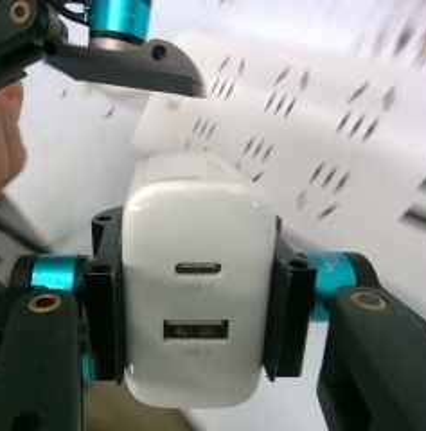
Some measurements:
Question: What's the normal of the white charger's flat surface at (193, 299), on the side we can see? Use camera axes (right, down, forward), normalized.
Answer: x=0.13, y=0.22, z=-0.97

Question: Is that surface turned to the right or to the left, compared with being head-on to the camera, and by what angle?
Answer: Right by 5°.

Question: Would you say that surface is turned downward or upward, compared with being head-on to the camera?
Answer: Down.

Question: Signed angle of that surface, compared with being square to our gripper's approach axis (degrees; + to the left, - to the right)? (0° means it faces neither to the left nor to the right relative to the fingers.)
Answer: 3

